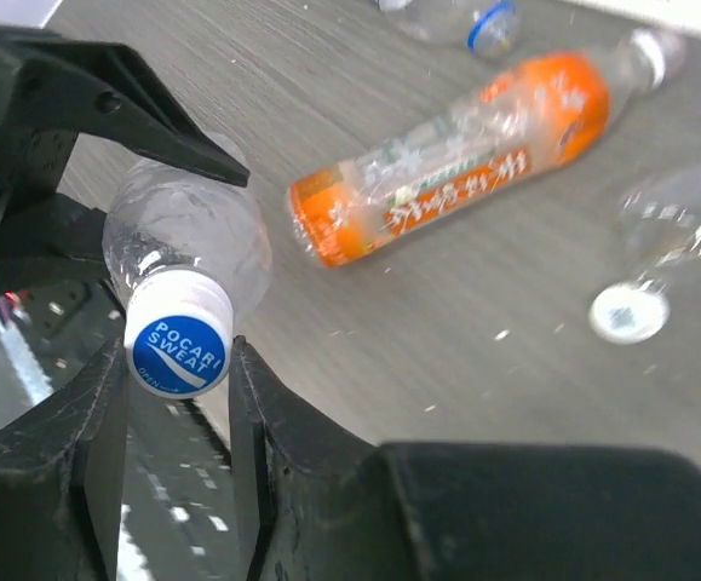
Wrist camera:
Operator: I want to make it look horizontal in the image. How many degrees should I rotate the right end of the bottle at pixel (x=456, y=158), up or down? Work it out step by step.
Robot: Ends: right (x=685, y=43); left (x=296, y=238)
Result: turn it 27° down
